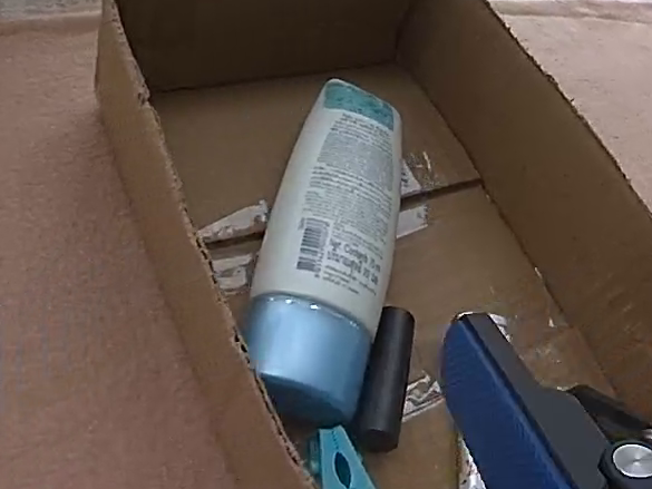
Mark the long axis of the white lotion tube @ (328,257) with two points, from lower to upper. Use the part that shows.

(291,430) and (359,82)

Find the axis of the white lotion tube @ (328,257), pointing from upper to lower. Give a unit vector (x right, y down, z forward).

[-0.16, 0.81, -0.57]

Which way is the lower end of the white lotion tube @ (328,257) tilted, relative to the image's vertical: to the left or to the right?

to the left

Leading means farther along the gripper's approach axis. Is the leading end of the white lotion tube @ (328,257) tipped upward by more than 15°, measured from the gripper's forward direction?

yes

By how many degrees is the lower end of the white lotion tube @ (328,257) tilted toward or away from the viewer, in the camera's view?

toward the viewer by 36°

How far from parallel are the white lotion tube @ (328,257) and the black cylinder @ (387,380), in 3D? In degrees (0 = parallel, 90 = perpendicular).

6°

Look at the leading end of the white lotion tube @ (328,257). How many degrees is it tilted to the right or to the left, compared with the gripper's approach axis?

to the right by 17°

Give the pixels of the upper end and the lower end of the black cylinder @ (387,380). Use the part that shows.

(402,307) and (370,452)

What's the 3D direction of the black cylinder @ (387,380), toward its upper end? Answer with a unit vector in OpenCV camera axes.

[0.21, -0.75, 0.62]

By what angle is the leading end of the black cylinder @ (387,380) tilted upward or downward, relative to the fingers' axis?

upward by 28°

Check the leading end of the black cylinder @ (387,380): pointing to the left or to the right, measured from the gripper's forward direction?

to the right

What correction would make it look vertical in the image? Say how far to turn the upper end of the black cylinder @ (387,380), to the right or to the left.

turn it to the left by 12°

